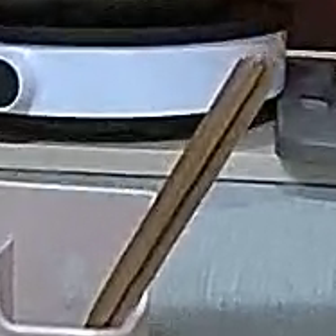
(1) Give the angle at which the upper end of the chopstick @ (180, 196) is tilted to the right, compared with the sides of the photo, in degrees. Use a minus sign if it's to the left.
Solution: 31
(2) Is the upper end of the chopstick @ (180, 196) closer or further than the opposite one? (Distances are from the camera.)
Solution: Closer
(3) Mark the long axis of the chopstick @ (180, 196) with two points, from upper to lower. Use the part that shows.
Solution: (263, 58) and (96, 333)
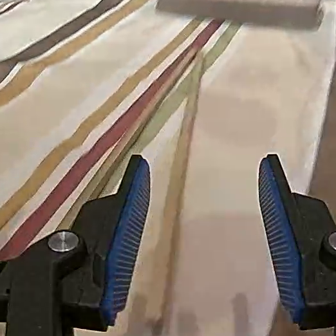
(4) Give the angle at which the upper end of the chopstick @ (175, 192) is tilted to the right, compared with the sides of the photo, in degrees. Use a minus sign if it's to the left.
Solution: 10
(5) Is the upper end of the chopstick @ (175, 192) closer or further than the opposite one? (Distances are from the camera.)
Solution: Further
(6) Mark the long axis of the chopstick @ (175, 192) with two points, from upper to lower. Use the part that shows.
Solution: (199, 55) and (152, 328)
